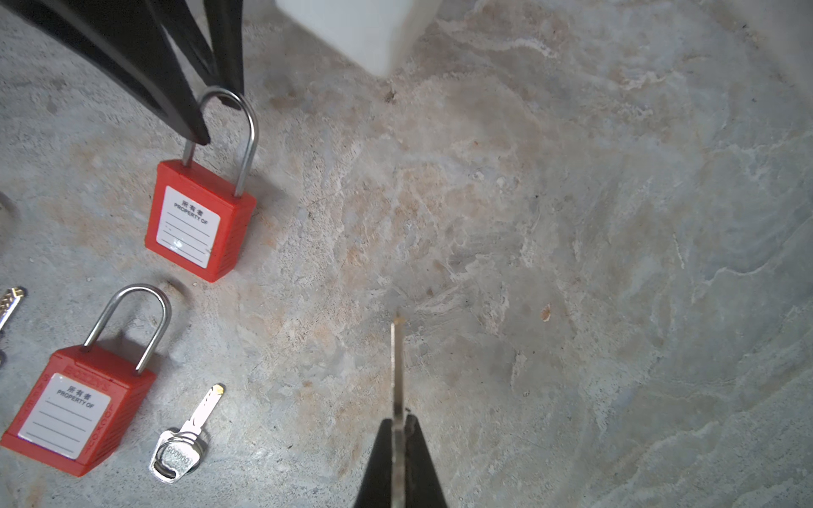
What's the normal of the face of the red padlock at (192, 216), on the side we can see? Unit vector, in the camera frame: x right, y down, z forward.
[0.05, 0.42, -0.91]
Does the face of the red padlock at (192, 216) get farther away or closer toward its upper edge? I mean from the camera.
Closer.
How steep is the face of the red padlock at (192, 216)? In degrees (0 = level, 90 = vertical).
32°.
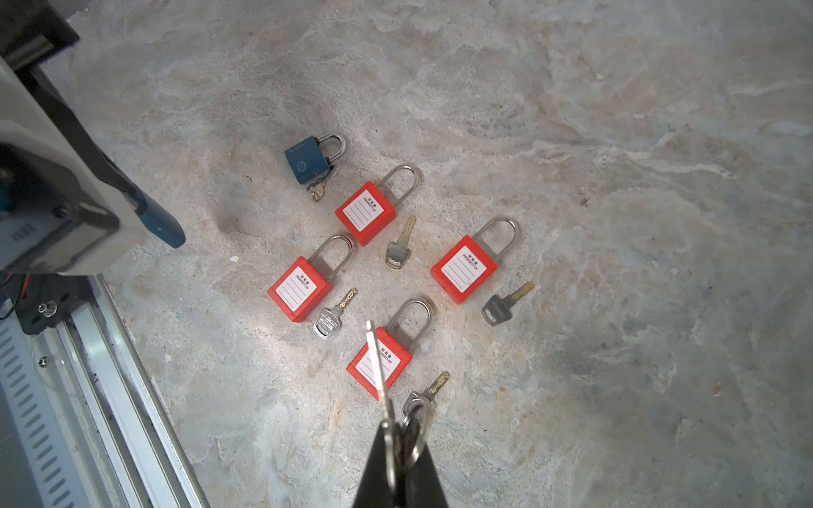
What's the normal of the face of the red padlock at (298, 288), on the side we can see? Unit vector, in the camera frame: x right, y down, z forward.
[-0.05, -0.25, -0.97]
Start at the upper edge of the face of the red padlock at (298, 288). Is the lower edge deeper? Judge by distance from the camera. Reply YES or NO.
NO
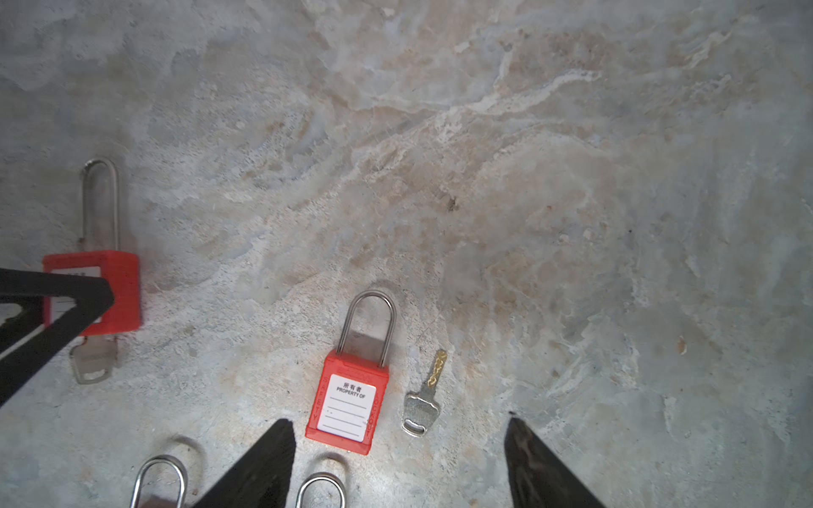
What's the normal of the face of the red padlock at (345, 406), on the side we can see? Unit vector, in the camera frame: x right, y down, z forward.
[0.07, -0.08, -0.99]
